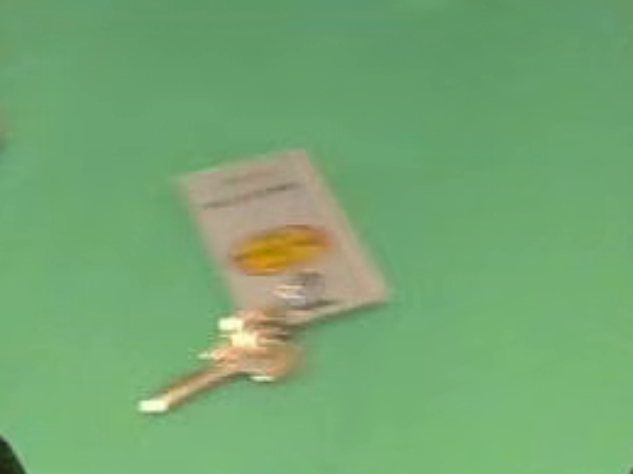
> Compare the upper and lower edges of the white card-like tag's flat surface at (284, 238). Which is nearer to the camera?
the lower edge
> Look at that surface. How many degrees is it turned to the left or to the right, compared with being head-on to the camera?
to the right by 2 deg
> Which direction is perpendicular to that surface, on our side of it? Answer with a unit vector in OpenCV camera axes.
[0.05, -0.68, -0.73]
